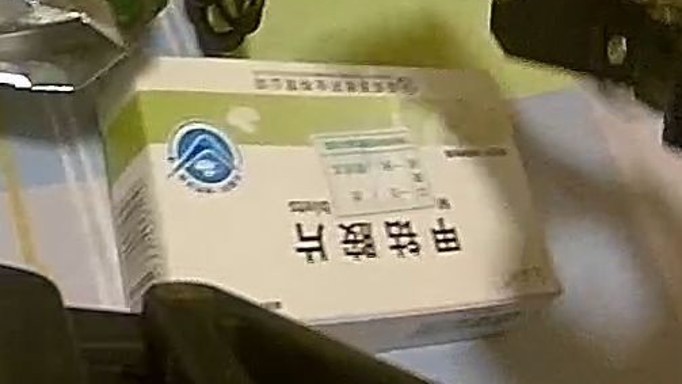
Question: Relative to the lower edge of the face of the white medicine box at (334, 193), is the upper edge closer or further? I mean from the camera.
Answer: further

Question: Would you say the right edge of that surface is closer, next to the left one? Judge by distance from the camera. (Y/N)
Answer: N

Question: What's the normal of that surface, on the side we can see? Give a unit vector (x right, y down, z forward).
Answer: [0.51, -0.46, -0.73]

